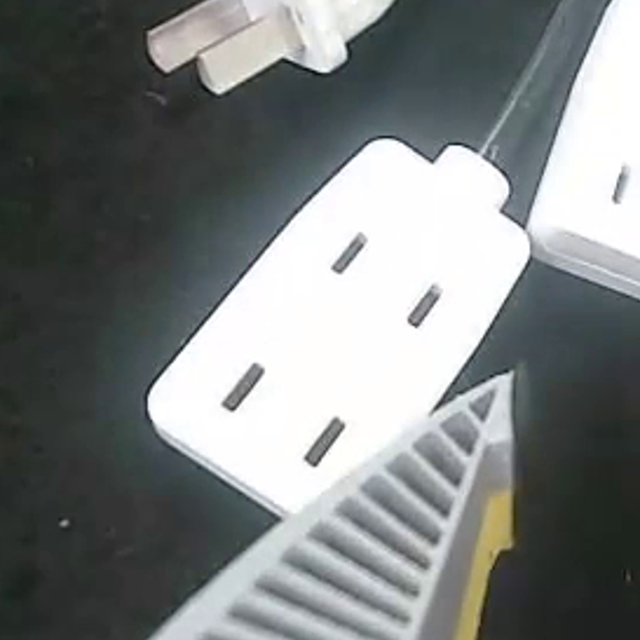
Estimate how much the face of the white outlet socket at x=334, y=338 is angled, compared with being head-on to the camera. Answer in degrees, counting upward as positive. 12
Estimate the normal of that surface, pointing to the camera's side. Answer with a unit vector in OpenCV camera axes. x=0.04, y=-0.23, z=-0.97
